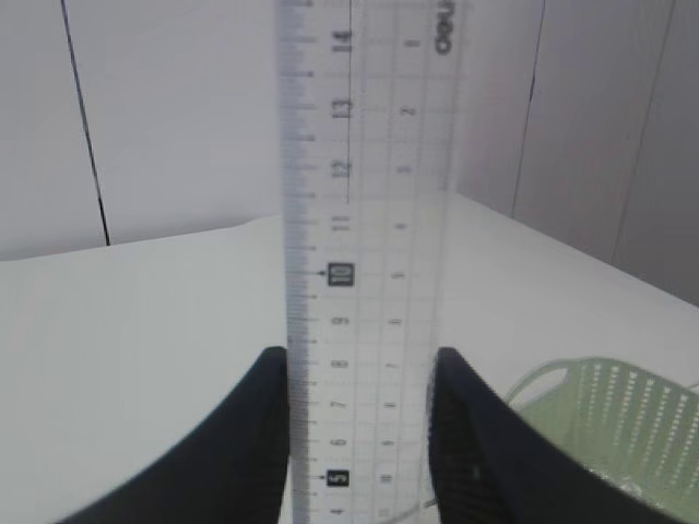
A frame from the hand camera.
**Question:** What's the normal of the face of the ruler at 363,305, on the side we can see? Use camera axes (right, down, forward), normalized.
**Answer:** [0.08, 0.41, -0.91]

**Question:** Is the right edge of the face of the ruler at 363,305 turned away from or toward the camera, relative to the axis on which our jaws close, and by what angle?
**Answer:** 5 degrees away

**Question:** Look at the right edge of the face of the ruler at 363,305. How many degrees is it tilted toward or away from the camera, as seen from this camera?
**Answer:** 7 degrees away

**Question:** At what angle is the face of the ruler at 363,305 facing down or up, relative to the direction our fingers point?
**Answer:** 2 degrees down

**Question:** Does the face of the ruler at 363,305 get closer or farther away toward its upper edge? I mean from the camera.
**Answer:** Closer

